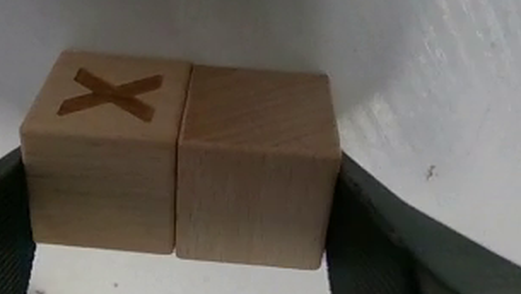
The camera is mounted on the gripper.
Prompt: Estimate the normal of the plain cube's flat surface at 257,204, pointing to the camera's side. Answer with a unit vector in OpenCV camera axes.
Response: [-0.01, 0.56, -0.83]

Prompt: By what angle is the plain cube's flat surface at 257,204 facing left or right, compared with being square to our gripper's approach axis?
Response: left by 4 degrees

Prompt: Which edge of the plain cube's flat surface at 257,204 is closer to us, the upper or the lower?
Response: upper

